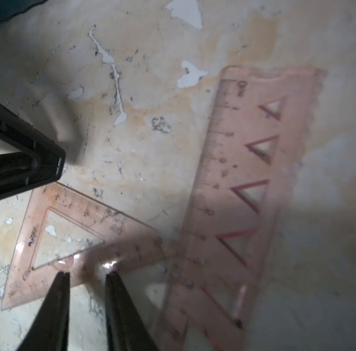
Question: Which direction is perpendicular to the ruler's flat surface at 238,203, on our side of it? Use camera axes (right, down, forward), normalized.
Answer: x=-0.01, y=-0.03, z=-1.00

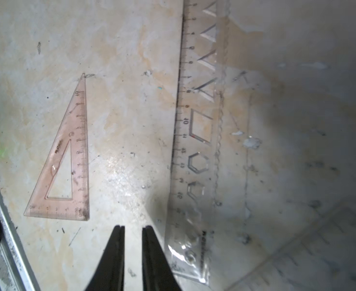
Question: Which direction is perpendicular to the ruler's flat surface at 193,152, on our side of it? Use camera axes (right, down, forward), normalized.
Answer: x=-0.01, y=-0.01, z=-1.00

